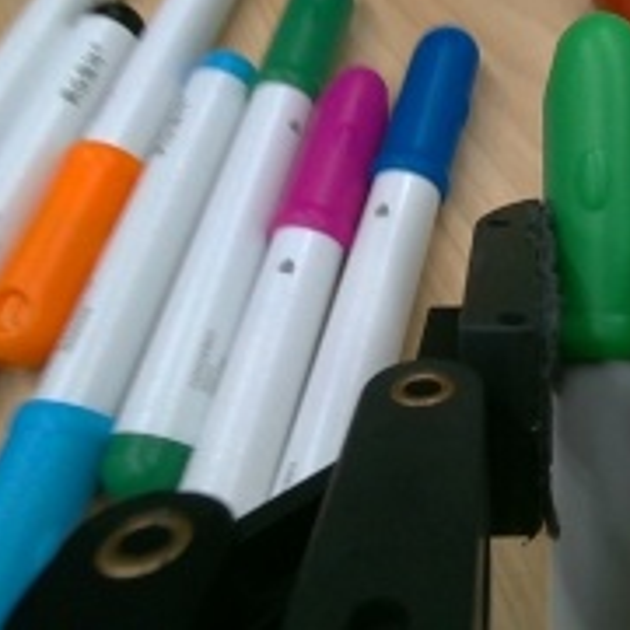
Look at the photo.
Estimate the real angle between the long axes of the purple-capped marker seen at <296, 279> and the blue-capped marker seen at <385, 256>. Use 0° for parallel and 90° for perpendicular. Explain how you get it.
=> Ends: upper <366, 68>; lower <220, 512>
Axis, lower to upper (right, down, forward): x=0.26, y=-0.90, z=0.35
Other ends: upper <462, 30>; lower <302, 500>
Other axis, lower to upper: x=0.31, y=-0.89, z=0.34
Result: 3 degrees.
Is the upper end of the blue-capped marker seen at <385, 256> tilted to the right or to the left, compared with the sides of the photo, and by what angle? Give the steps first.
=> Ends: upper <462, 30>; lower <302, 500>
Result: 19 degrees to the right.
